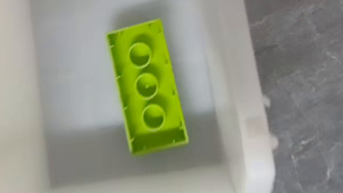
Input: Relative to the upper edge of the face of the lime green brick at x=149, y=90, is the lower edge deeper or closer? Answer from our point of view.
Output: deeper
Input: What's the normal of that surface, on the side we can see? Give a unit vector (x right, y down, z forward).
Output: (-0.01, 0.15, -0.99)
